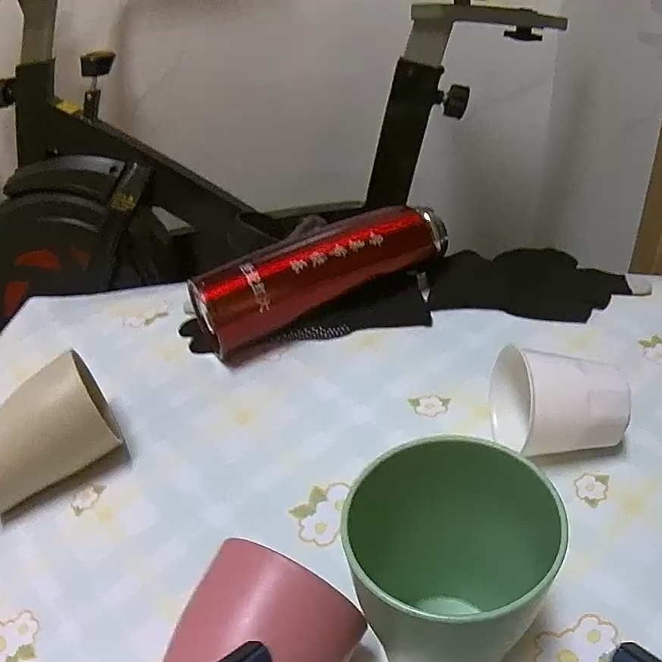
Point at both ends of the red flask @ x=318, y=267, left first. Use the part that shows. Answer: x=200, y=326 and x=441, y=218
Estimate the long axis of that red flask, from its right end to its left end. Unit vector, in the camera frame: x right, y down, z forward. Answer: x=-0.83, y=0.42, z=-0.36
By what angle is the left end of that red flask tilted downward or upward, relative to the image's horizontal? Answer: 24 degrees down
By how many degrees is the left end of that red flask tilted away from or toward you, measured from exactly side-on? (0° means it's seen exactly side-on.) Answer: 24 degrees toward
